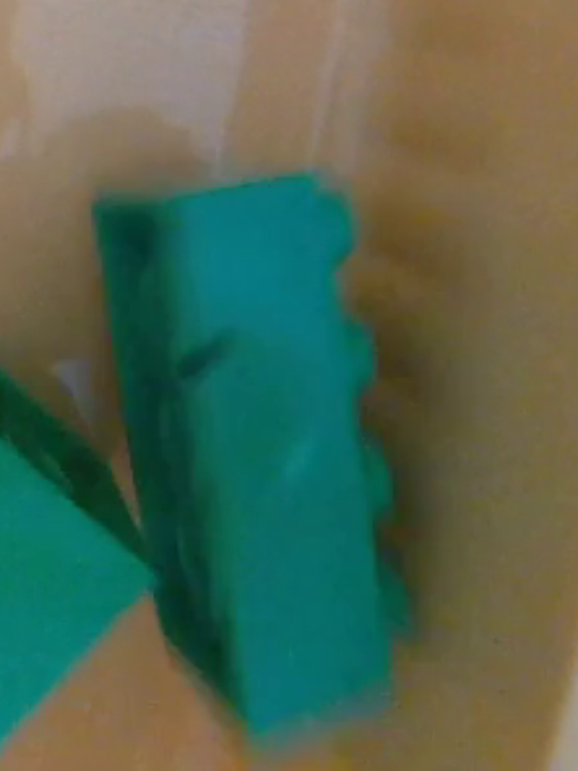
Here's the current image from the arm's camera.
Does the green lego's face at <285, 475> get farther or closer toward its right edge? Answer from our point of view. farther
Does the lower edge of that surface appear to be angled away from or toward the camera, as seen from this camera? away
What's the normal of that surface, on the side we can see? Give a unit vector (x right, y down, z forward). x=0.34, y=0.27, z=-0.90
